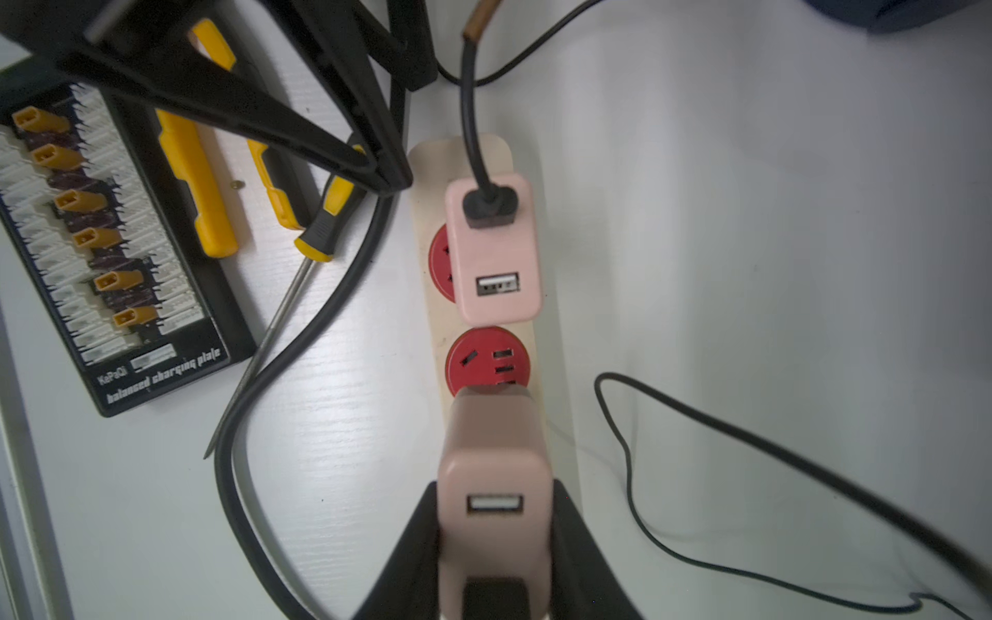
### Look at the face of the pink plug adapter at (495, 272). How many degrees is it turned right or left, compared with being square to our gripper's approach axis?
Right by 3°.

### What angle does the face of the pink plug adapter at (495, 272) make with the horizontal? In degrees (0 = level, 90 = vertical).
4°.

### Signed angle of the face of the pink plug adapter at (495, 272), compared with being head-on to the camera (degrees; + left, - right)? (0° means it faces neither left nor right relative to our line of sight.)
-4

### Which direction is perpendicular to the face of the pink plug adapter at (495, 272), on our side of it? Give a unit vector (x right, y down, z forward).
[0.06, 0.19, -0.98]

